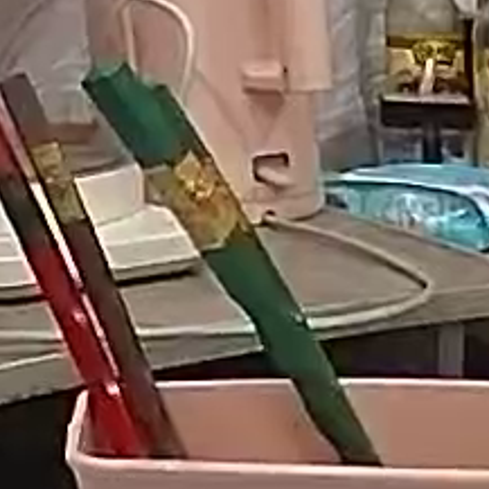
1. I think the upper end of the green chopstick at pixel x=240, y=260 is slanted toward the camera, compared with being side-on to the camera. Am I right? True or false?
True
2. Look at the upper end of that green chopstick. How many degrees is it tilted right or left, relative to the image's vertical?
32° left
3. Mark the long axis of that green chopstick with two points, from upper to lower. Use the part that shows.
x=107, y=61 and x=364, y=467
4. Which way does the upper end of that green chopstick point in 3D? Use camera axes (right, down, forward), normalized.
x=-0.45, y=-0.78, z=-0.44
